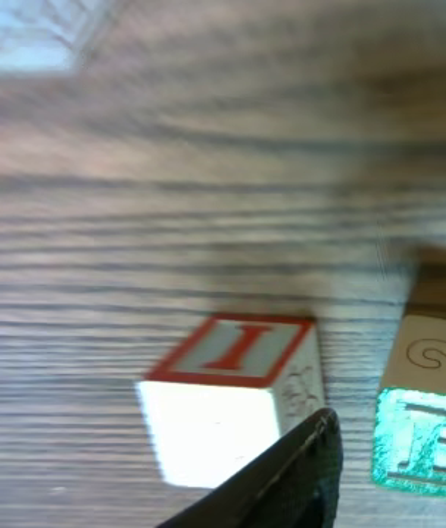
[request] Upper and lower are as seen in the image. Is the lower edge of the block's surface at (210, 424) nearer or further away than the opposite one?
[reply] Further away.
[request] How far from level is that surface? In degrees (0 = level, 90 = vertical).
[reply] 2°.
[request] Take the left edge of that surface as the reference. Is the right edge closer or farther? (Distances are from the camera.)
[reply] Closer.
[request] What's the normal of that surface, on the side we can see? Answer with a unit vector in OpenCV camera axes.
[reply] (-0.46, 0.36, -0.81)
